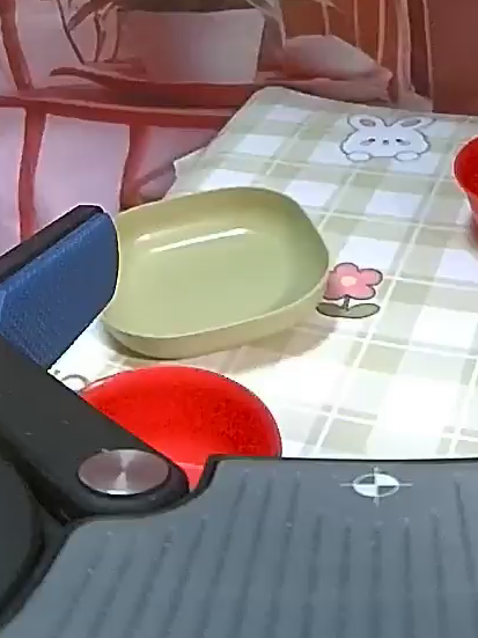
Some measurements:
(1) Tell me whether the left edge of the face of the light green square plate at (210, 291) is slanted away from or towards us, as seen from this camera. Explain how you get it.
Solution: Normal (right, down, forward): [-0.13, -0.74, -0.66]
Result: Away from us
